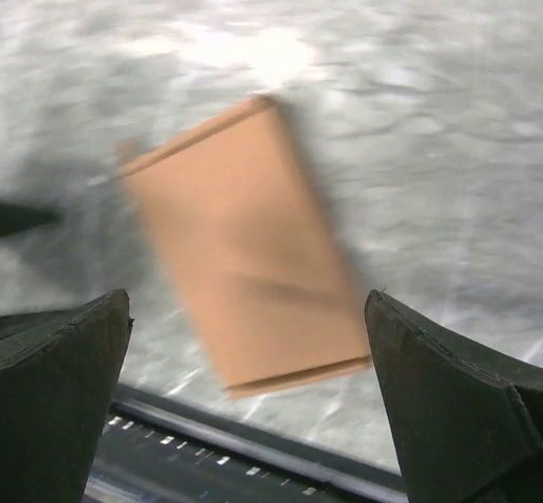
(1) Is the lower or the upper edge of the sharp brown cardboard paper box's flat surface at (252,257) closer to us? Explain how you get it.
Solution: Normal (right, down, forward): x=-0.20, y=0.26, z=-0.94
Result: upper
